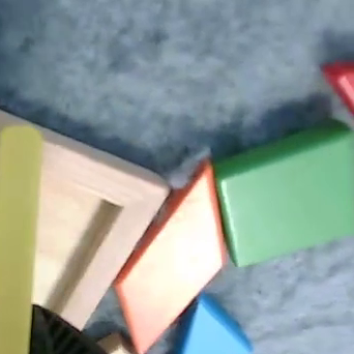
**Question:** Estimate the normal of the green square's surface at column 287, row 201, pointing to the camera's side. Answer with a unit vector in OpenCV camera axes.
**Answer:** x=0.25, y=0.44, z=-0.86

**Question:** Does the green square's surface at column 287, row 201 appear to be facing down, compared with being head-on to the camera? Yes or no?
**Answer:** Yes.

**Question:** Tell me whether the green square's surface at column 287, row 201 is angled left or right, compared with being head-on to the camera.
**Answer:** Right.

